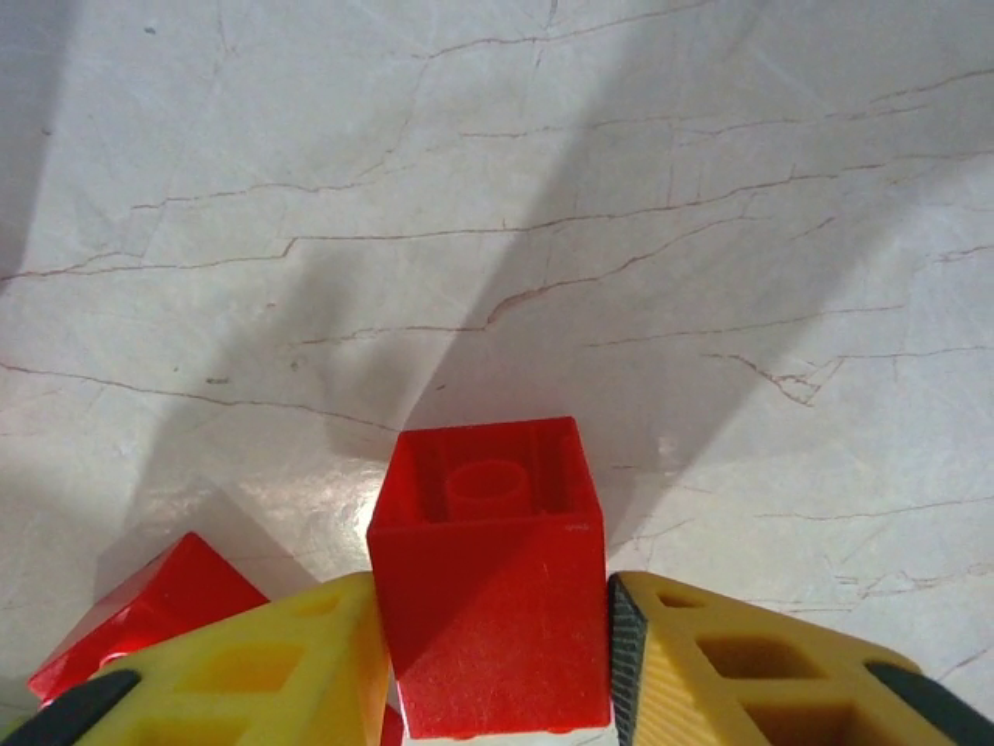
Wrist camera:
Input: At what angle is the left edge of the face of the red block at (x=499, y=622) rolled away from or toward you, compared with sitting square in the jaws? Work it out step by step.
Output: Normal (right, down, forward): x=0.01, y=0.28, z=-0.96
Line between the fingertips: x=1.00, y=-0.01, z=0.00
Result: 1 degree toward.
